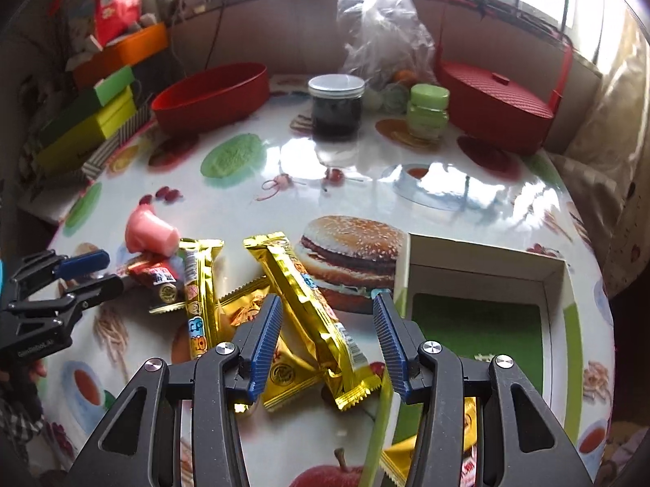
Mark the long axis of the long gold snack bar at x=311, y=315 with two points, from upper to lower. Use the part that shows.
x=260, y=230 and x=367, y=395
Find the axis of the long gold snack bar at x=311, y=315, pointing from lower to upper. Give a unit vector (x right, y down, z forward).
(-0.53, -0.69, 0.49)
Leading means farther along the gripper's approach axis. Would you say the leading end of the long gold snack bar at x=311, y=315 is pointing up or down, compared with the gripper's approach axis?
Up.
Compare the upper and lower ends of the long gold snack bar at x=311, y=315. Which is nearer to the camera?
Lower.
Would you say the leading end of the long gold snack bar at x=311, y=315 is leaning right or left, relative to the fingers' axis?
Left.
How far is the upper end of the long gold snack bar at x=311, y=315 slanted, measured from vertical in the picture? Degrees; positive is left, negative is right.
33
